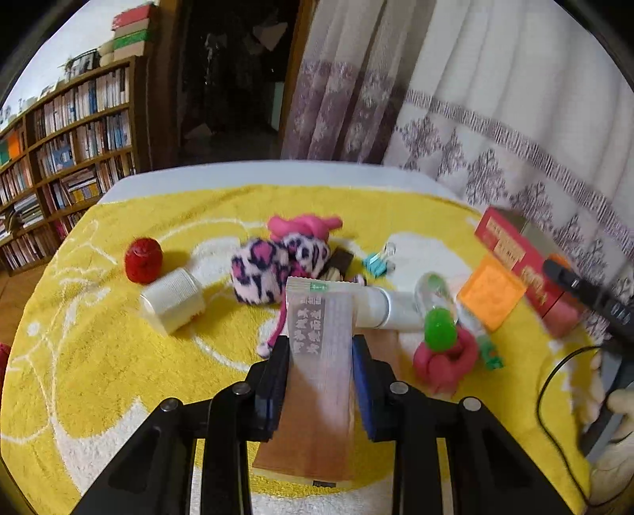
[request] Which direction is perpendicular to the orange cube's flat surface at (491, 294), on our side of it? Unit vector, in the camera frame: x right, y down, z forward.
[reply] x=-0.74, y=0.03, z=-0.68
